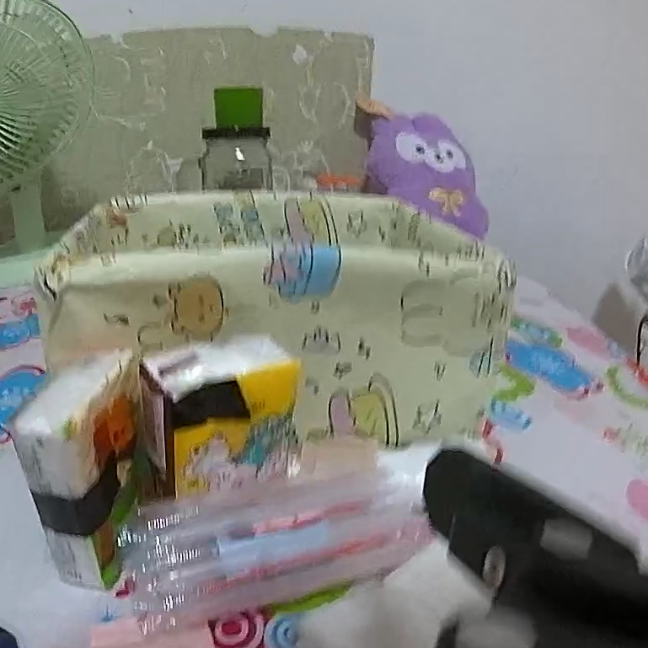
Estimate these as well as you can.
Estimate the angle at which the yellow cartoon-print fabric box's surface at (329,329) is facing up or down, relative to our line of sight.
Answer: Down by 24°.
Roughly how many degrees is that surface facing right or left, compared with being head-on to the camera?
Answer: Right by 16°.
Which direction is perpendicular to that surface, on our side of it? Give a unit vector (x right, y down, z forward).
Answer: x=0.24, y=0.39, z=-0.89
